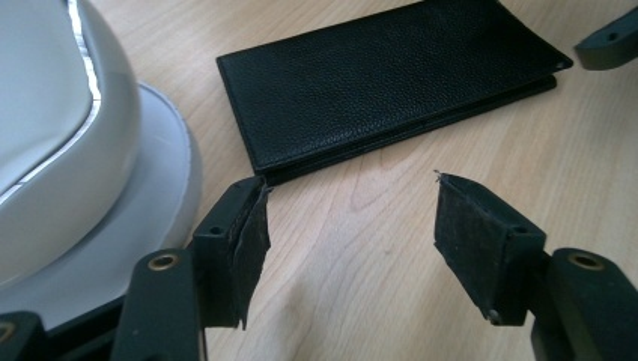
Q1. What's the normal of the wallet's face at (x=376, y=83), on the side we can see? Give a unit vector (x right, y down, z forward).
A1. x=-0.02, y=-0.49, z=-0.87

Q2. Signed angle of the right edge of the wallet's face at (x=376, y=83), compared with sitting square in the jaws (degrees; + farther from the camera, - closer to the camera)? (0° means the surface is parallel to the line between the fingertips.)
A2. -1

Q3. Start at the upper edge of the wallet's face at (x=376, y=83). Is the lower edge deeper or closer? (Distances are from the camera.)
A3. Closer.

